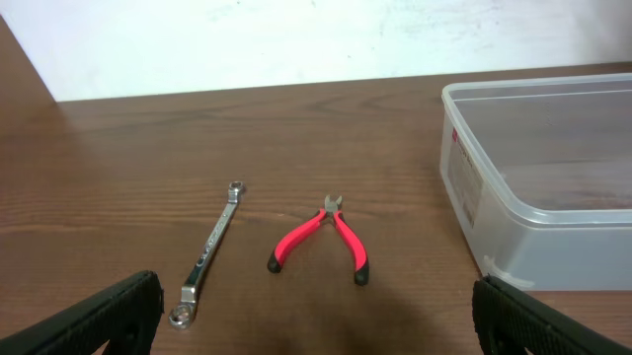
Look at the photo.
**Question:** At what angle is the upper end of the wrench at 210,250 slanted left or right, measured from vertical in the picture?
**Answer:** 25 degrees right.

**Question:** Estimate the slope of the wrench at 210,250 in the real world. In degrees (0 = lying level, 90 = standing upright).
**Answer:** 1 degree.

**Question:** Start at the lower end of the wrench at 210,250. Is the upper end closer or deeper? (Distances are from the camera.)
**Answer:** Deeper.

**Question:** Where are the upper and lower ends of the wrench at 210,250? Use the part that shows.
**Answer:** 241,182 and 174,327

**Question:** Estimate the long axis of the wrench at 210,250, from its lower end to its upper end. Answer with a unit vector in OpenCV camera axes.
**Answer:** (0.11, -0.61, 0.78)

